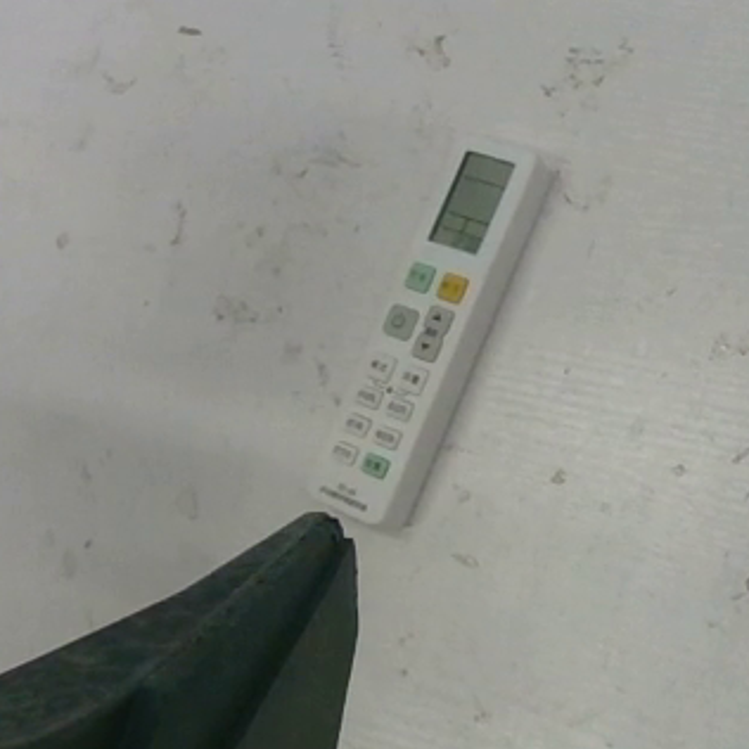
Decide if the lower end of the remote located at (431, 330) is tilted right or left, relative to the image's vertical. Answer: Left
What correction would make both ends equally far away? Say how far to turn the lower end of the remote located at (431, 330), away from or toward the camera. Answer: Turn it 7° away from the camera
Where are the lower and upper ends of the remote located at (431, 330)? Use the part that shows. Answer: (347, 515) and (515, 144)
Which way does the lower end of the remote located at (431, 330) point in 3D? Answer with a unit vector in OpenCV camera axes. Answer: x=-0.41, y=0.91, z=-0.05
